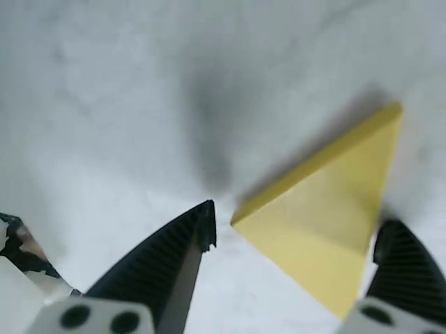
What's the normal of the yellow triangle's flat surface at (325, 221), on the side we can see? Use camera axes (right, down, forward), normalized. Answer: x=-0.19, y=0.52, z=-0.83
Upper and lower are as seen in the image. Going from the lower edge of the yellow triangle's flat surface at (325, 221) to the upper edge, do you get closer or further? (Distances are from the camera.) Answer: Closer
